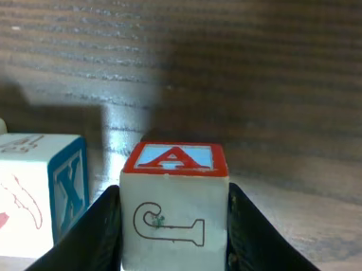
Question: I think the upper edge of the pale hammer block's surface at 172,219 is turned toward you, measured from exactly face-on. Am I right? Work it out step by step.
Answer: Normal (right, down, forward): (-0.01, 0.15, -0.99)
Result: Yes.

